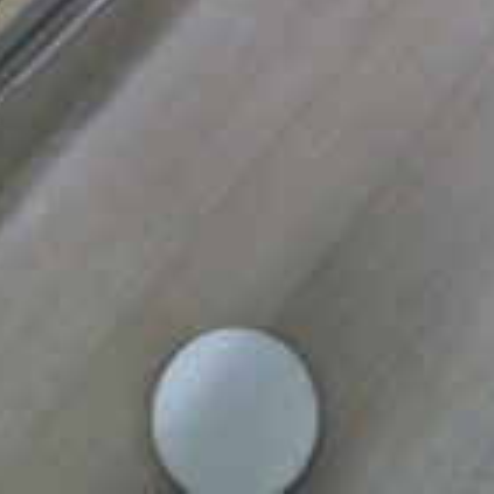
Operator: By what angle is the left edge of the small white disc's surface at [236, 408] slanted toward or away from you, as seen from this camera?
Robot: away from me by 2 deg
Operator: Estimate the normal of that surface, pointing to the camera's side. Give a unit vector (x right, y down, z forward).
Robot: (-0.03, -0.13, -0.99)
